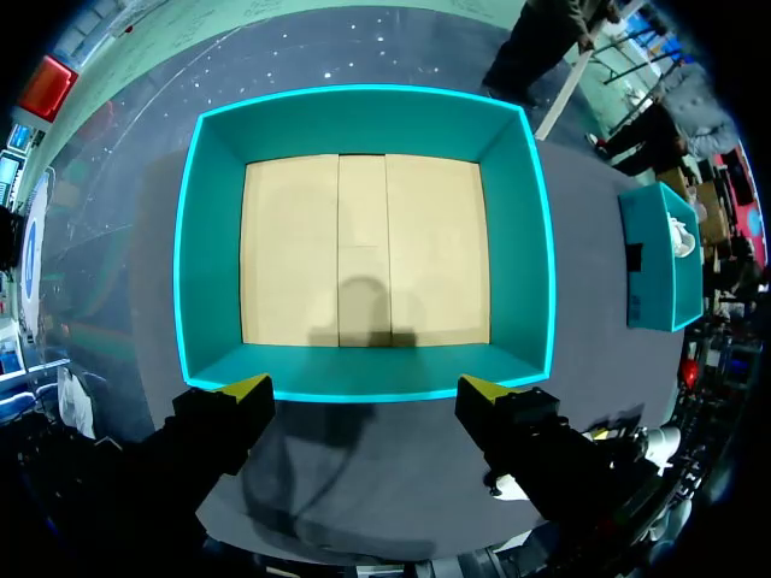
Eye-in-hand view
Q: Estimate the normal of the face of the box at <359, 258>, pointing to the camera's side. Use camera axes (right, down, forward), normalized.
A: [0.07, 0.02, -1.00]
